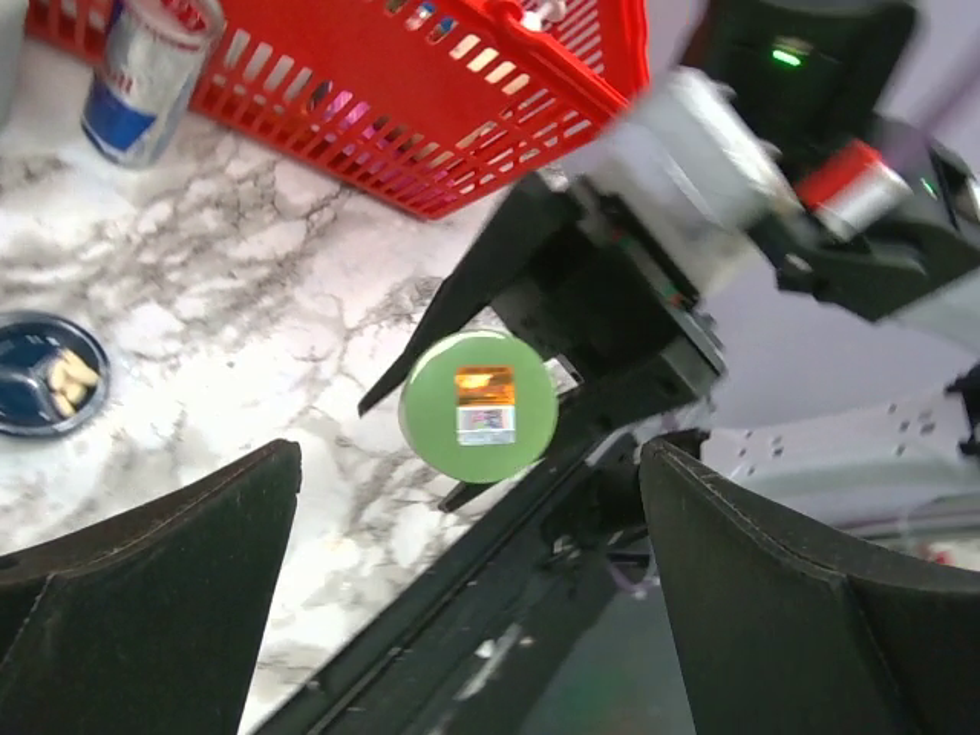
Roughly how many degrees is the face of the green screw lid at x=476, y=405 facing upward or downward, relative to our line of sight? 0 degrees.
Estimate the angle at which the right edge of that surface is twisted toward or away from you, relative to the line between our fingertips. 10 degrees away.
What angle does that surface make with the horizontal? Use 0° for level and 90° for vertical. 35 degrees.
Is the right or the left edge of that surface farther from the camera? Right.
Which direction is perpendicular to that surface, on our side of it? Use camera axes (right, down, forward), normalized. [0.17, -0.06, -0.98]
